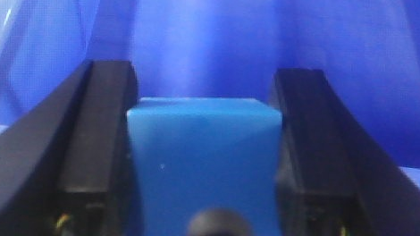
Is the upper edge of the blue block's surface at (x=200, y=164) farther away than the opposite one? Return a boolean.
false
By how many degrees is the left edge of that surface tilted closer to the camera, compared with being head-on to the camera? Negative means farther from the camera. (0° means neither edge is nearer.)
2
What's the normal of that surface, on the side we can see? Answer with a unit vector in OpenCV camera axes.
[0.06, 0.36, -0.93]
